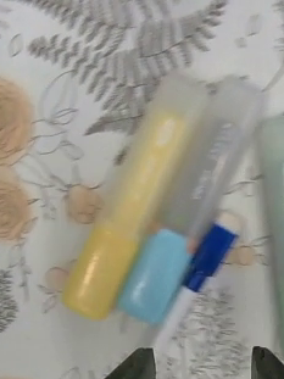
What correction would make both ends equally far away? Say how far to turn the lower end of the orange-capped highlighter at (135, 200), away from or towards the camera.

0°.

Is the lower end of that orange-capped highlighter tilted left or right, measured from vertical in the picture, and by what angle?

Left by 25°.

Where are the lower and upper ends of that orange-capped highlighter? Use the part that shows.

(83, 315) and (192, 78)

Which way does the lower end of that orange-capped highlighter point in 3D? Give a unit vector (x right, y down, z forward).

(-0.43, 0.90, -0.02)

